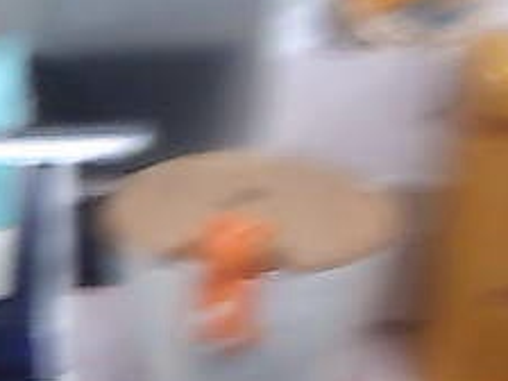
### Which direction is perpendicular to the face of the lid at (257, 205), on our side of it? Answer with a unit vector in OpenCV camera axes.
[0.04, -0.87, -0.48]

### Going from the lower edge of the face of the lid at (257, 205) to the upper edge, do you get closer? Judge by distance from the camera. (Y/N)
N

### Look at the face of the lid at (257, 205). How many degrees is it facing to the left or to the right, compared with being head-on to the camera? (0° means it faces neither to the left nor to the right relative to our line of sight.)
Right by 5°

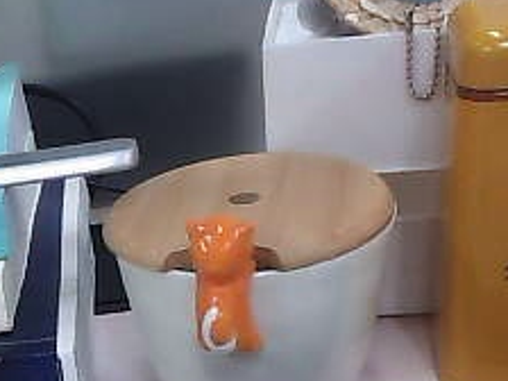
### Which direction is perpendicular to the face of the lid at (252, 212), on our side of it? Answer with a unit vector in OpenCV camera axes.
[-0.08, -0.88, -0.46]

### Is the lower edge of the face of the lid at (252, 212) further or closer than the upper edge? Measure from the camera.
Closer

